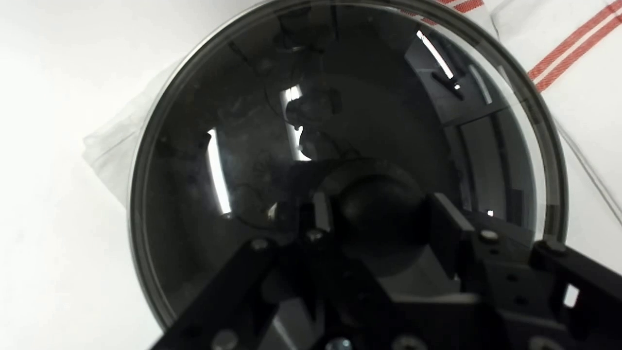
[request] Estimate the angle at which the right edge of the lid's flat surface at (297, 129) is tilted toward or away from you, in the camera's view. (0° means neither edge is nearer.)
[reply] away from me by 4°
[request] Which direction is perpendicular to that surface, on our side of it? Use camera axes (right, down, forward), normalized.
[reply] x=0.12, y=0.01, z=-0.99
